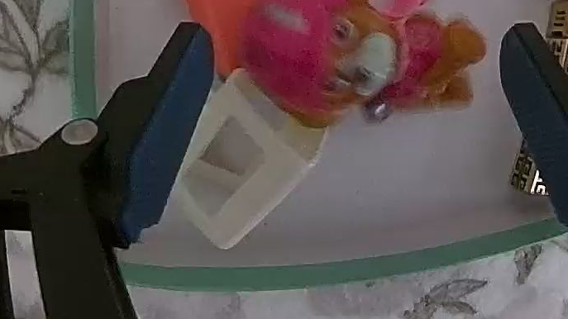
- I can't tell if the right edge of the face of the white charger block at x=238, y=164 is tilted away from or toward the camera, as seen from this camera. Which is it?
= toward
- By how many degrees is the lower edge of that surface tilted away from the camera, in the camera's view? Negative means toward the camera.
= 19
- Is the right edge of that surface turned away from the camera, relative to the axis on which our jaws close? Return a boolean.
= false
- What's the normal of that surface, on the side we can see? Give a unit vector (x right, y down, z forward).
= x=-0.47, y=0.28, z=-0.84
